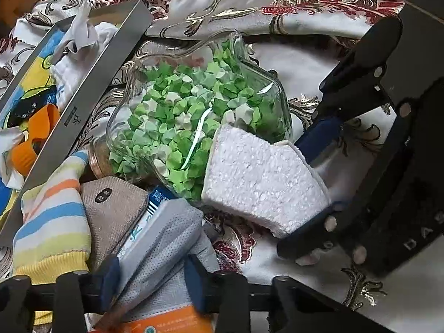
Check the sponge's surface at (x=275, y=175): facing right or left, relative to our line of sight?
Right.
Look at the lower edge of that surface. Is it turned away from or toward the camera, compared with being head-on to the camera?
Toward.
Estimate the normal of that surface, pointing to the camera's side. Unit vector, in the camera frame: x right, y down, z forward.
[0.41, -0.43, -0.80]
